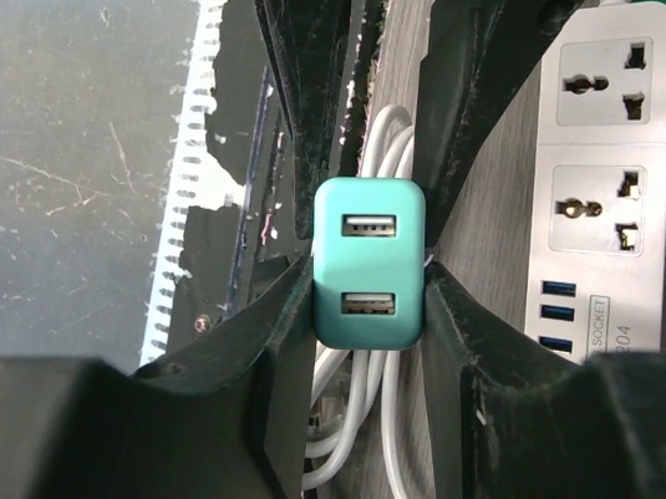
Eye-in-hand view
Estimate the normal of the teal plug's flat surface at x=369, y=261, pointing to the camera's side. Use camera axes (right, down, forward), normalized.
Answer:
[-0.08, 0.06, -1.00]
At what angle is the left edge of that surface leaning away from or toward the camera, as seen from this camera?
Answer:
1 degree away from the camera.
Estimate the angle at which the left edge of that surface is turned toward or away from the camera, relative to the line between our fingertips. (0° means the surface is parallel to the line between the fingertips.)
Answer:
0 degrees.
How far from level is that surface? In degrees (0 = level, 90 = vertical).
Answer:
27 degrees.
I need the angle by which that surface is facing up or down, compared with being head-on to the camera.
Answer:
5 degrees down.
